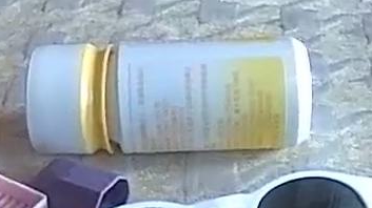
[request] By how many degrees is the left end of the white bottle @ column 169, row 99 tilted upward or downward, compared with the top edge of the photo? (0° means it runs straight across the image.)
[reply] 2° down
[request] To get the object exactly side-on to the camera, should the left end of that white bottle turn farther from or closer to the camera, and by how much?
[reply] Turn it 3° closer to the camera
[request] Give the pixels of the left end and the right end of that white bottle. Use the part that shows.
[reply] column 26, row 106 and column 311, row 94
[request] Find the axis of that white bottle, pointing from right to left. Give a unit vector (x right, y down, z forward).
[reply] (-1.00, 0.04, 0.03)
